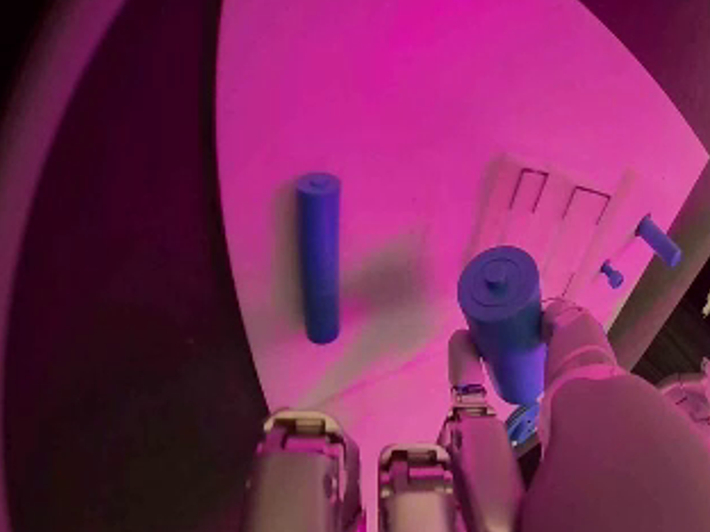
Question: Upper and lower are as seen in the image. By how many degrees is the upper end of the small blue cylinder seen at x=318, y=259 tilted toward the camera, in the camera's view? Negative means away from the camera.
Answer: 31

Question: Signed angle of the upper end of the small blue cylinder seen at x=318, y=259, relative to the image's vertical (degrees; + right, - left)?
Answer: -1

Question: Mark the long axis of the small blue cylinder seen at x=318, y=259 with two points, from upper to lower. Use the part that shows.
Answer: x=319, y=173 and x=323, y=343

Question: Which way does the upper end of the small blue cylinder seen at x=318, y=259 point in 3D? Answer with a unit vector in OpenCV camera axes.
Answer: (0.02, -0.86, -0.51)

